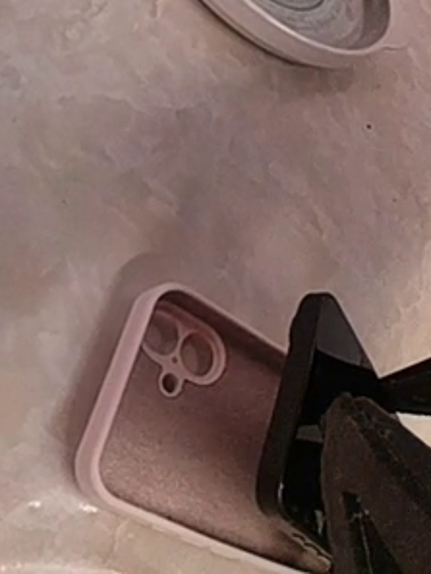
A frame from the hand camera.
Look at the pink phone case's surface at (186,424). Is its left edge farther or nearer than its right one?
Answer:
nearer
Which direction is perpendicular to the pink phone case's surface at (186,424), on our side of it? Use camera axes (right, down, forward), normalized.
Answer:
(0.60, -0.27, -0.75)
